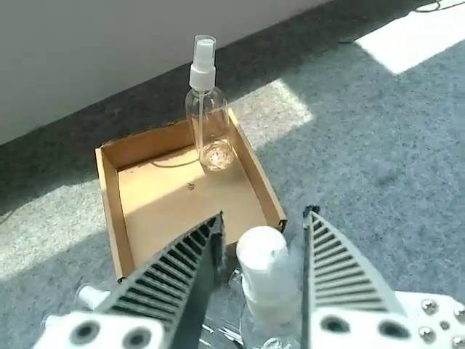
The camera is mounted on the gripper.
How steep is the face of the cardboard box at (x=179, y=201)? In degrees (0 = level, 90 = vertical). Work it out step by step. Normal (right, down, forward): (-0.05, -0.54, -0.84)
Up: (-0.05, -0.55, -0.84)
Result: 1 degree
